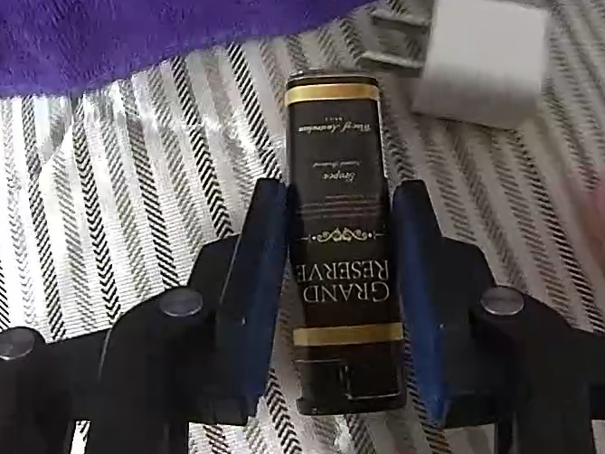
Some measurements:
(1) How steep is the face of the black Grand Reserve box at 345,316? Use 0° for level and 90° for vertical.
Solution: 8°.
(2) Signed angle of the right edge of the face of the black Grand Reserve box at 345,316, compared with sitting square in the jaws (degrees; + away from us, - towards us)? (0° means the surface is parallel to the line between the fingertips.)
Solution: 0
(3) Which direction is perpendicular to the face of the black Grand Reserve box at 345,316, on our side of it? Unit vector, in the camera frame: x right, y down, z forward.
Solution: x=-0.05, y=-0.07, z=-1.00
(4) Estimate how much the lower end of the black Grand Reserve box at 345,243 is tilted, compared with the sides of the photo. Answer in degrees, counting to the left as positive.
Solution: -5
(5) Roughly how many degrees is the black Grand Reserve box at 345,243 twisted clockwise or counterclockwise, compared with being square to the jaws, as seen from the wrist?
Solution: 6° CCW.
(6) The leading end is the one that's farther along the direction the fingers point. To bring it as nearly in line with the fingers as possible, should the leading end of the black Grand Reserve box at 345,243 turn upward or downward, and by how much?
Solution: Turn it 50° down.
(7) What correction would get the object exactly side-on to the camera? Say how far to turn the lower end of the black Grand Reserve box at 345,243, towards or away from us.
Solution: Turn it 5° away from us.
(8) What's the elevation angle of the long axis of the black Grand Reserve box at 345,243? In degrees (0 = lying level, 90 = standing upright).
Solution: 5°.
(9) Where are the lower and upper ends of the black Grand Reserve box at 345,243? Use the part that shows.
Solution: 359,414 and 331,70
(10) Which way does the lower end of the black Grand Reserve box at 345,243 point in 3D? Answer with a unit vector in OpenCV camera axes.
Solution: x=0.06, y=0.99, z=-0.12
